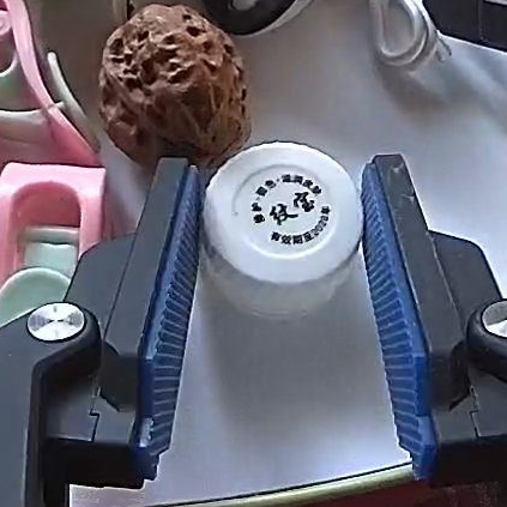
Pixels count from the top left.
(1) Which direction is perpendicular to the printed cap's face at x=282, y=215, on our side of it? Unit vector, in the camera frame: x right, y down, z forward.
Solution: (0.02, -0.27, -0.96)
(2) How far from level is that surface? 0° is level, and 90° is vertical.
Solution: 5°.
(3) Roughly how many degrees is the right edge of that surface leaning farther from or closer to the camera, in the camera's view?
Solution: 3° farther.
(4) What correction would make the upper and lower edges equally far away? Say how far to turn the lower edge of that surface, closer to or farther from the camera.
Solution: Turn it 19° farther from the camera.
